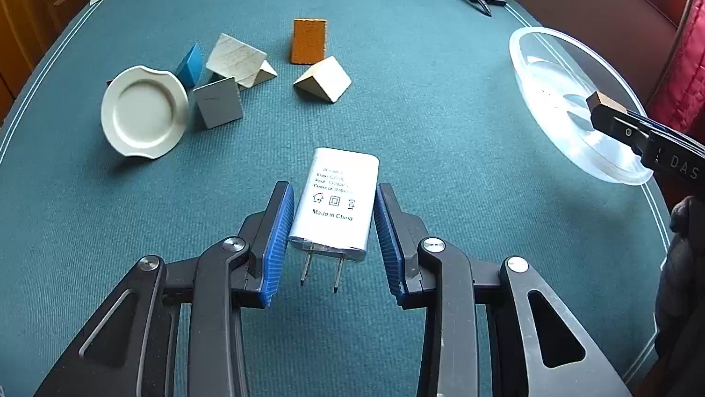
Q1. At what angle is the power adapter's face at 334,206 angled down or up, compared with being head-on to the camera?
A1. 24 deg up

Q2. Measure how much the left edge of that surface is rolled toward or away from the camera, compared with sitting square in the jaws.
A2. 1 deg toward

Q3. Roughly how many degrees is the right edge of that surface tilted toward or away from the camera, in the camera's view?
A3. 3 deg away

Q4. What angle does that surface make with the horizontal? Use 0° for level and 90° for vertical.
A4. 1 deg

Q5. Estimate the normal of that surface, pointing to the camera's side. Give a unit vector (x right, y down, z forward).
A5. [0.10, -0.43, -0.90]

